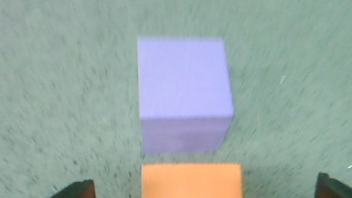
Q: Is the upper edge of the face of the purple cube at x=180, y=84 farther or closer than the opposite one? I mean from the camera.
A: farther
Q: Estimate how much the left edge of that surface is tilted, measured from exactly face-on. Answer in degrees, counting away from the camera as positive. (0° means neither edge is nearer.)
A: -4
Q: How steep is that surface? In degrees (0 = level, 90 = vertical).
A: 1°
